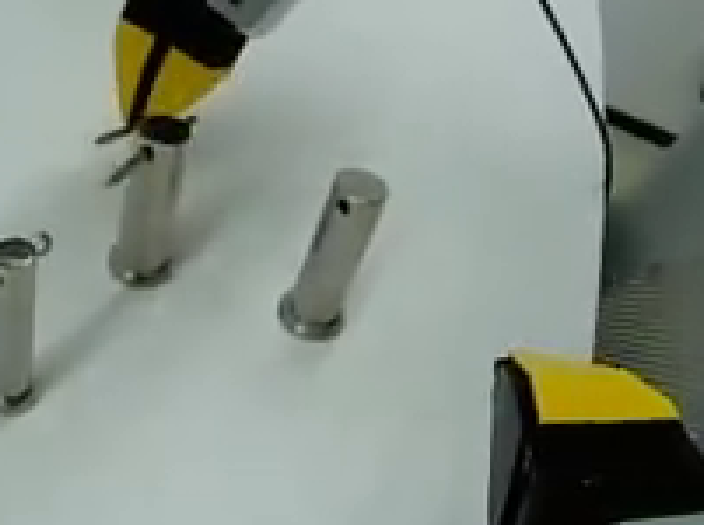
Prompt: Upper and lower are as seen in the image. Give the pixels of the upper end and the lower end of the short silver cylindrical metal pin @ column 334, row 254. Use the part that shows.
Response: column 366, row 170 and column 300, row 336

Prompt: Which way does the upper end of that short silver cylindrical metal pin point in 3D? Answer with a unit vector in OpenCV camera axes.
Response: (0.29, -0.72, -0.63)

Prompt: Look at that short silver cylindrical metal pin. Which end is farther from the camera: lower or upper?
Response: the lower end

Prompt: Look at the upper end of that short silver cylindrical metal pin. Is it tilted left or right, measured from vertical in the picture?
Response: right

